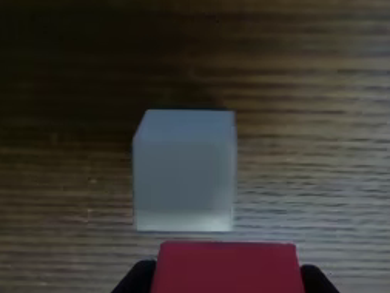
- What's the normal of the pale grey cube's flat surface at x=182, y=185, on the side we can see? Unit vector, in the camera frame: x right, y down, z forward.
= [-0.03, 0.23, -0.97]
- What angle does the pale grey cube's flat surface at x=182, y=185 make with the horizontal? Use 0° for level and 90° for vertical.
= 6 degrees
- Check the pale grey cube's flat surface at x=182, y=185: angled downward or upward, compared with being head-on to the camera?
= downward
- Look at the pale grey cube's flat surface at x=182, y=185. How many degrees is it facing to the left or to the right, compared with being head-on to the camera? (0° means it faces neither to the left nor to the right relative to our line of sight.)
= to the left by 3 degrees
